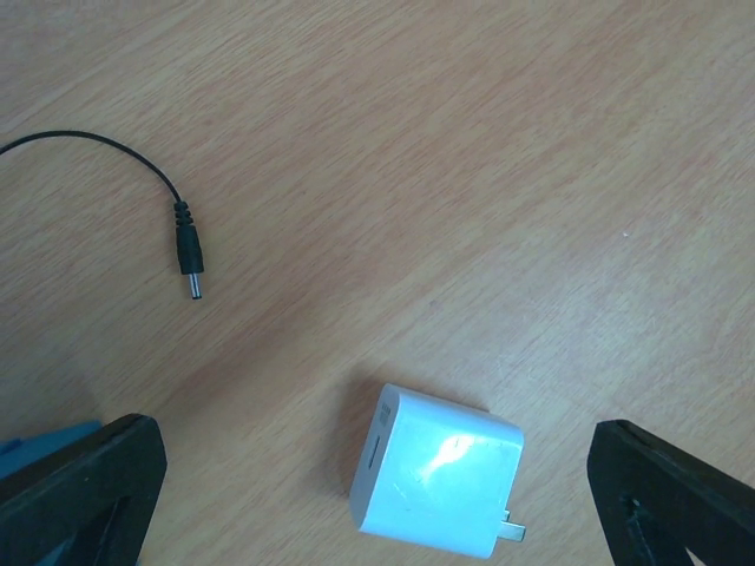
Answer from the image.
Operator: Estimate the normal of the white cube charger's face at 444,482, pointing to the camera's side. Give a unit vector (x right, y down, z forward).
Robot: (0.19, 0.00, -0.98)
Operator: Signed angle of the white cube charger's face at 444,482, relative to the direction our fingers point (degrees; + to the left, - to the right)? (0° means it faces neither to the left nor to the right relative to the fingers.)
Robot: -13
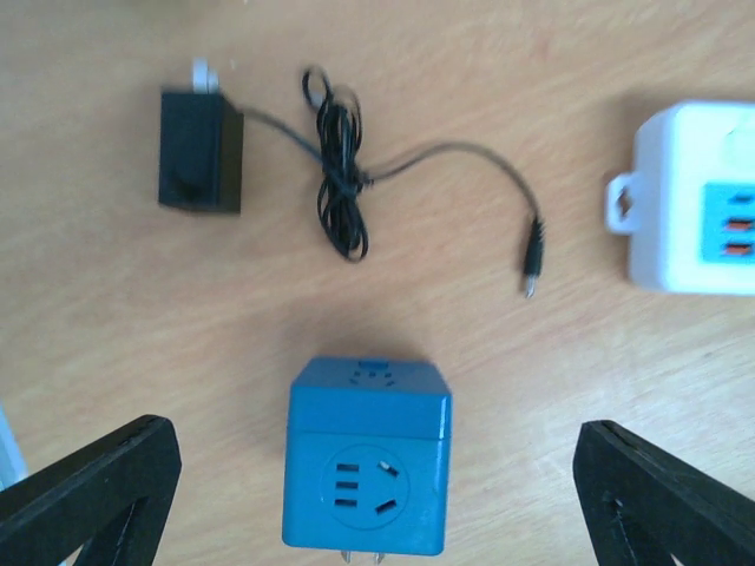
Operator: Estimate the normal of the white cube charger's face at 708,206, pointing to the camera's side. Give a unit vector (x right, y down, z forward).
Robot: (-0.02, 0.02, -1.00)
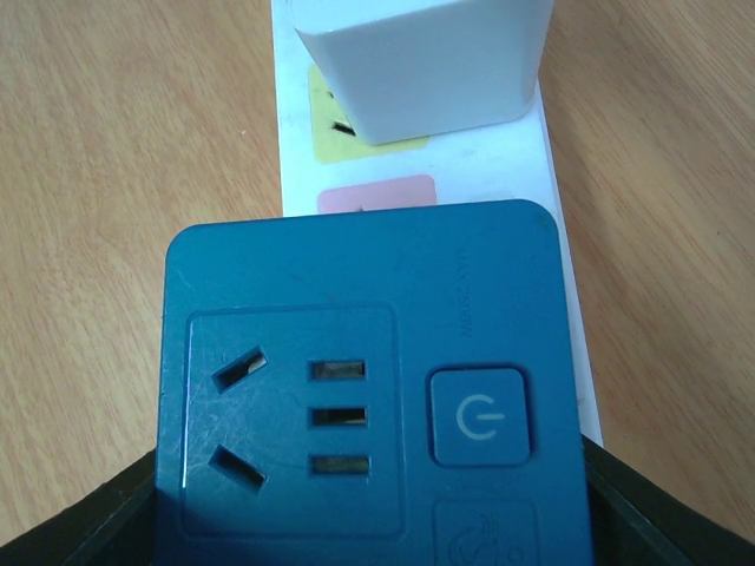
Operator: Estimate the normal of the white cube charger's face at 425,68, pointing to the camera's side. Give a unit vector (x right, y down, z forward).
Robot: (0.10, 0.98, -0.15)
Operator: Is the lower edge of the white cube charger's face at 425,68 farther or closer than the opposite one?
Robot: Farther.
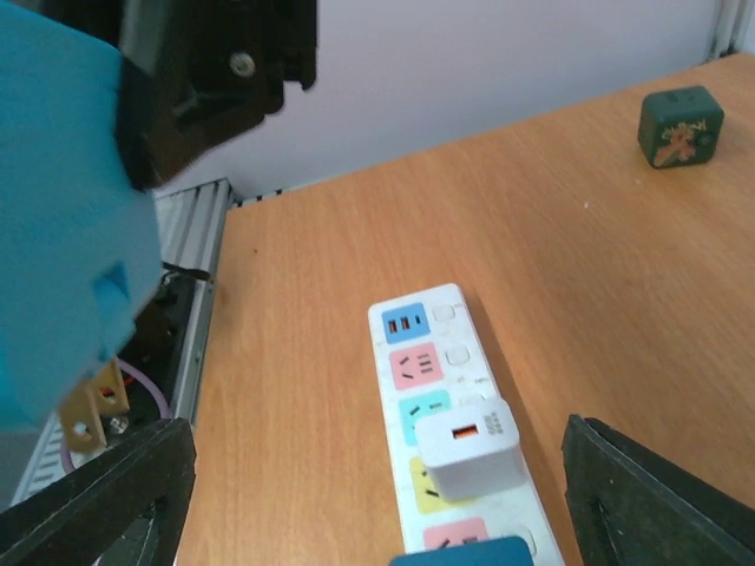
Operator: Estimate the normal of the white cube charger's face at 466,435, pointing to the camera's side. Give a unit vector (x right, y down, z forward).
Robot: (-0.27, -0.66, -0.70)
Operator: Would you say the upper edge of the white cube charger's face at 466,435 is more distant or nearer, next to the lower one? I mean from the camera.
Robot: More distant.
